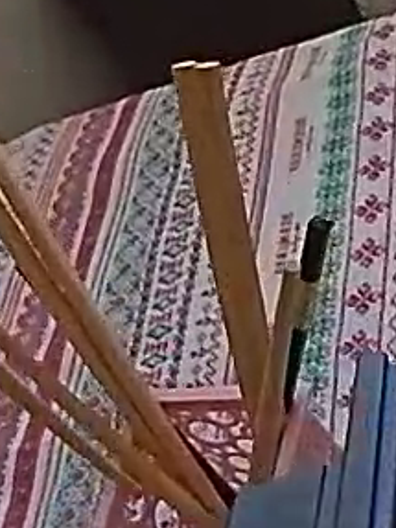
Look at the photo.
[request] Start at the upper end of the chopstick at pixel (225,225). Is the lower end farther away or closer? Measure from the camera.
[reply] farther away
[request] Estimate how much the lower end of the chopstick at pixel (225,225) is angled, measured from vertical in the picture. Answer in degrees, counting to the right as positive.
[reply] 12
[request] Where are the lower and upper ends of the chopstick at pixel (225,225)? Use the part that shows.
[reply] (261,387) and (193,61)
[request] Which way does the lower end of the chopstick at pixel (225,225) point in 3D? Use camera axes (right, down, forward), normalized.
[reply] x=0.20, y=0.93, z=0.31
